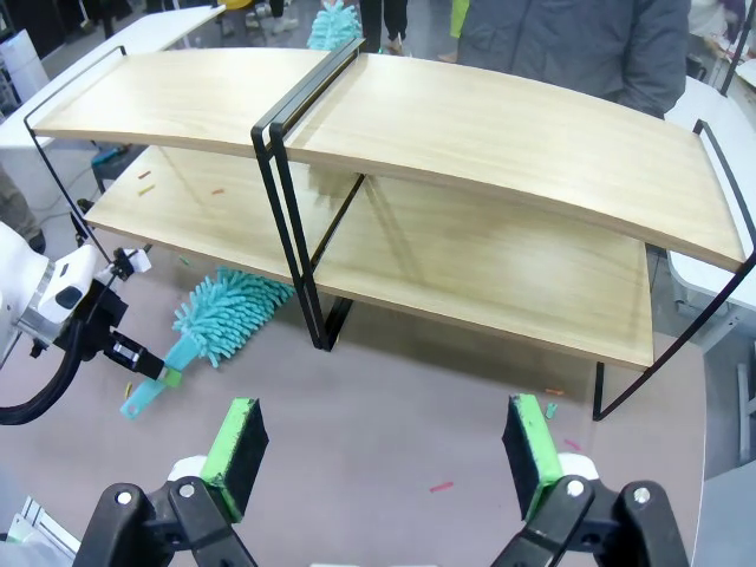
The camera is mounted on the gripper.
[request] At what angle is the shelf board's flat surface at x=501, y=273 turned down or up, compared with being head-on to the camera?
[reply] Up by 39 degrees.
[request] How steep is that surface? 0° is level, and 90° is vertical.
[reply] 1 degree.
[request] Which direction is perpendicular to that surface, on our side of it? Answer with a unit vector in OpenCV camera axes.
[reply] x=-0.03, y=-0.60, z=-0.80
